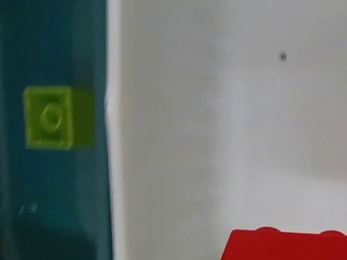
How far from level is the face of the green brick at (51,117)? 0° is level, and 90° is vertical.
6°
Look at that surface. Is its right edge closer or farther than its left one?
Closer
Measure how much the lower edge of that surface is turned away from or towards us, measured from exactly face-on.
6° away
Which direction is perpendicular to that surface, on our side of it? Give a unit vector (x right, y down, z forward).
(-0.52, 0.09, -0.85)
